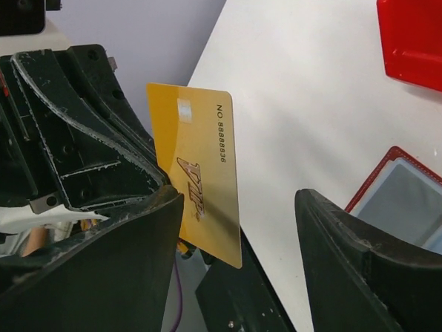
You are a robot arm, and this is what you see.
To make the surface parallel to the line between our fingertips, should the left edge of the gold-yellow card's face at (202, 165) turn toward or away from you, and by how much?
Turn it toward me by 38°
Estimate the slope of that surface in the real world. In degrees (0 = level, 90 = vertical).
31°
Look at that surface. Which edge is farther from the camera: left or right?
Left
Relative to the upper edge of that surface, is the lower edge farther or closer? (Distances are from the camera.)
Farther
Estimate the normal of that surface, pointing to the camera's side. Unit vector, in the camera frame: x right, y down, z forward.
x=-0.66, y=0.32, z=-0.68
